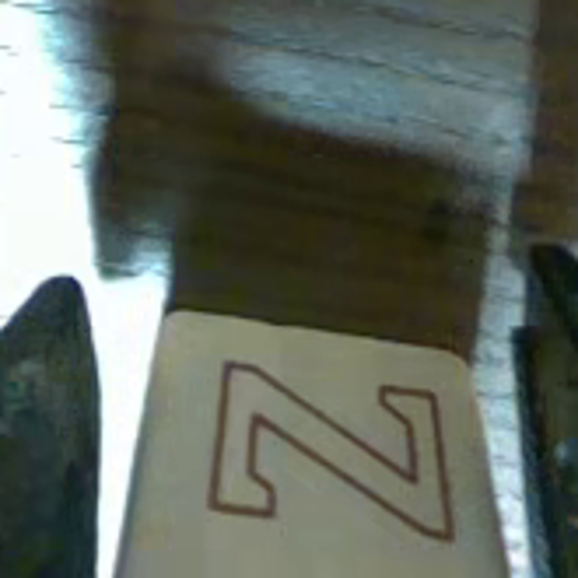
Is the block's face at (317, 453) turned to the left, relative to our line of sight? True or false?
false
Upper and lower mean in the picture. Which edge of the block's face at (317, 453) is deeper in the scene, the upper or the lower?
the upper edge
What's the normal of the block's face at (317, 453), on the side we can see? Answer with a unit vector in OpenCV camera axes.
(0.13, -0.81, -0.57)
